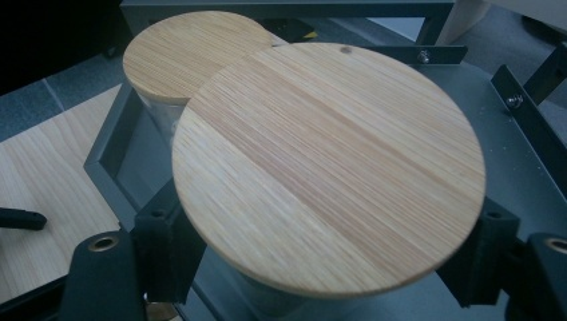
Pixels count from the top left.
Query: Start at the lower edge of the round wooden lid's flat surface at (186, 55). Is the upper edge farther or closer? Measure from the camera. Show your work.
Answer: Normal (right, down, forward): (-0.02, -0.58, -0.82)
Result: Farther
